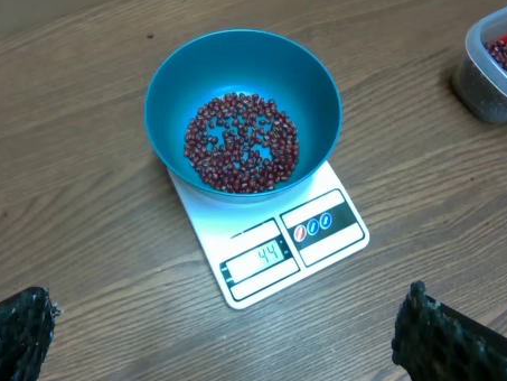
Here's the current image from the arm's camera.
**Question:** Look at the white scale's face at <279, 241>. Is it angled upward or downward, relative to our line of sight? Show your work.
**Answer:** Normal (right, down, forward): [0.09, -0.28, -0.96]
Result: up

